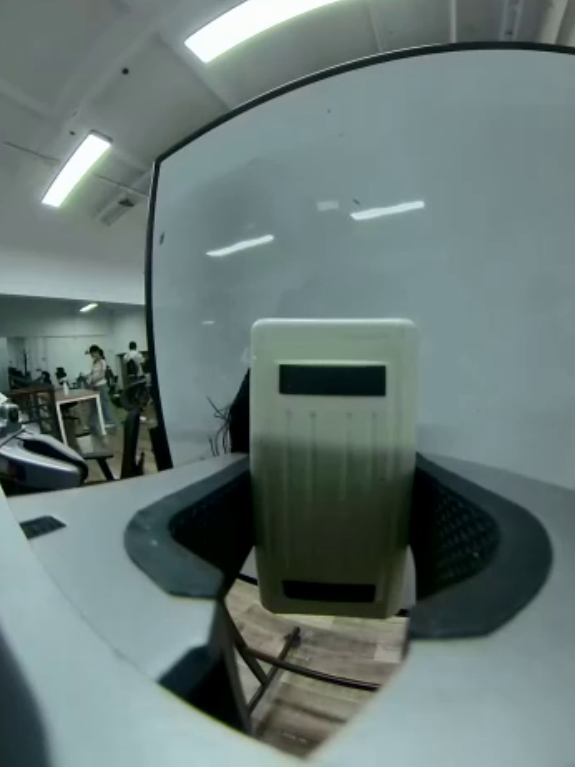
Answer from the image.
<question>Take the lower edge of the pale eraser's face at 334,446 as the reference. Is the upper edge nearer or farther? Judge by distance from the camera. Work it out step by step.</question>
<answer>Normal (right, down, forward): (-0.22, 0.09, -0.97)
Result: Nearer.</answer>
